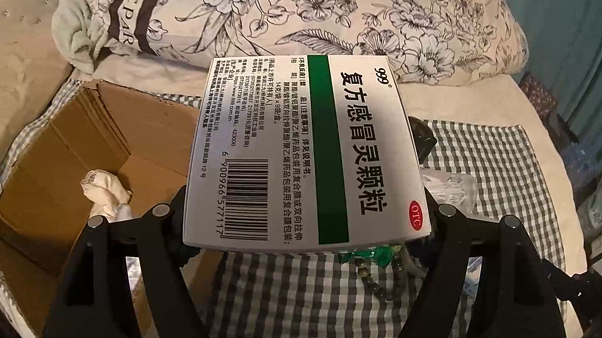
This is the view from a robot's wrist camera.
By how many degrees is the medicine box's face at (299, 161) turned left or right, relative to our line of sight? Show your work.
Normal (right, down, forward): [0.02, -0.31, -0.95]
Result: Right by 1 deg.
